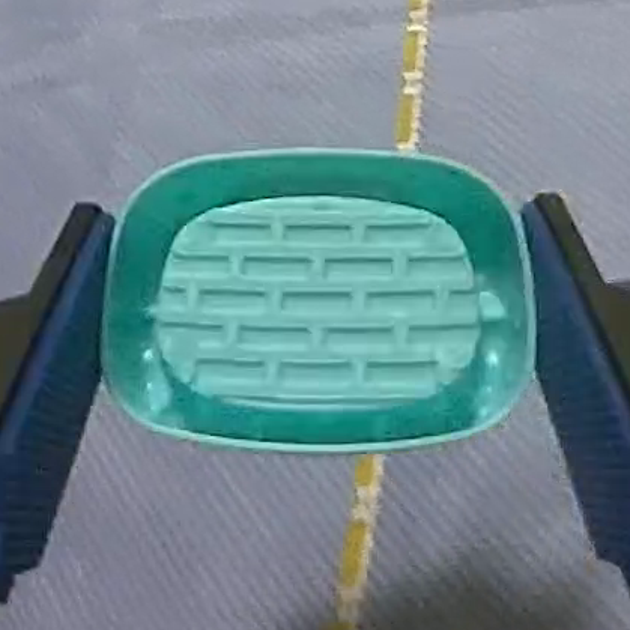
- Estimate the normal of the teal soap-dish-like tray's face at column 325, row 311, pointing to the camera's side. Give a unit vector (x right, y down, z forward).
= (-0.02, -0.30, -0.95)
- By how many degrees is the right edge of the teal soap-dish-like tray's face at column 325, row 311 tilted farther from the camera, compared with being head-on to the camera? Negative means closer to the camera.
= 0
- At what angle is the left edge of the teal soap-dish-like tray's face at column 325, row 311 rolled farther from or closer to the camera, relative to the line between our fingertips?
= 1° farther from the camera
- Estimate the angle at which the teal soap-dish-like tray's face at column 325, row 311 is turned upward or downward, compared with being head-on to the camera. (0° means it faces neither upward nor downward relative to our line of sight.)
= 18° upward
